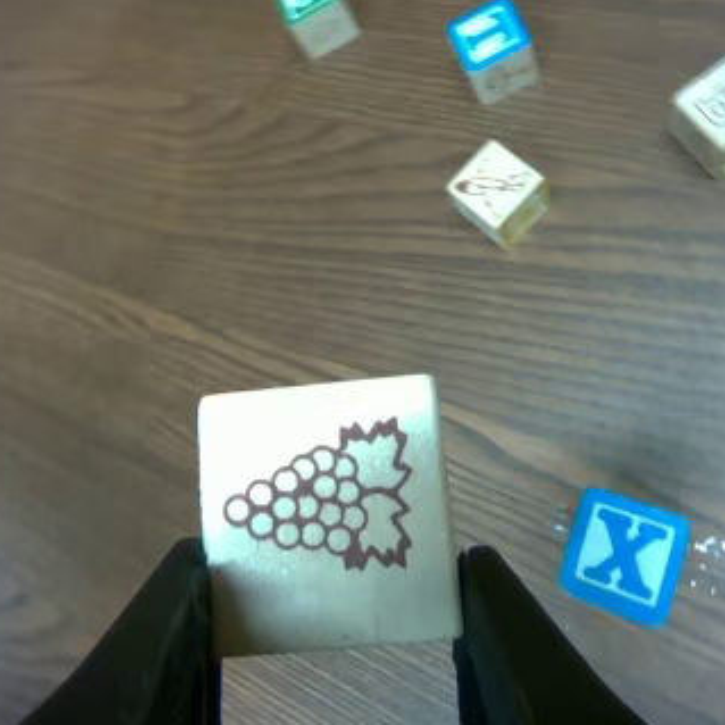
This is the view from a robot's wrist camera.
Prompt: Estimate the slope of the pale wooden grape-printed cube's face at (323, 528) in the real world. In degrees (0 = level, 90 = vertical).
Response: 16 degrees.

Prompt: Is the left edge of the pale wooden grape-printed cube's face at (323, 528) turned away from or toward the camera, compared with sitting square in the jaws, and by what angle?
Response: Away by 7 degrees.

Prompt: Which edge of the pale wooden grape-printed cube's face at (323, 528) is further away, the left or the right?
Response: Left.

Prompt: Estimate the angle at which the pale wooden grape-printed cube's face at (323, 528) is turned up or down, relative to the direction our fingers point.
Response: Up by 33 degrees.

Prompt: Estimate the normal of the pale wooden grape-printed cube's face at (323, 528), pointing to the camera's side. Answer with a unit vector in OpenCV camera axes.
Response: (-0.12, -0.08, -0.99)

